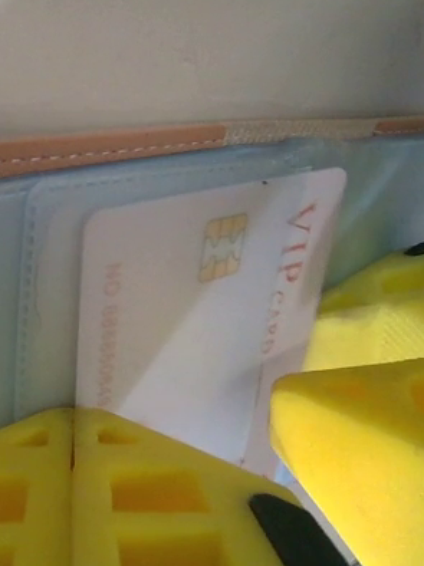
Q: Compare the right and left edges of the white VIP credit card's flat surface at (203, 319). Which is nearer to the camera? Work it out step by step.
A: Normal (right, down, forward): [0.69, 0.40, -0.60]
Result: left
